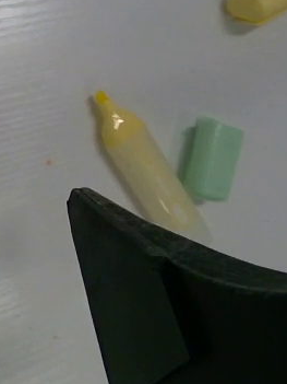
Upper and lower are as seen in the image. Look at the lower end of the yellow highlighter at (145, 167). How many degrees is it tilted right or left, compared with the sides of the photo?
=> right by 32 degrees
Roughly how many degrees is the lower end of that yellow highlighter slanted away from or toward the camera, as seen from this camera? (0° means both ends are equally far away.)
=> away by 24 degrees
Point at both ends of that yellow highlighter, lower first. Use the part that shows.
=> (196, 249) and (98, 92)
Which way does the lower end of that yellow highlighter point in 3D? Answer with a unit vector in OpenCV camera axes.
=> x=0.46, y=0.78, z=0.43
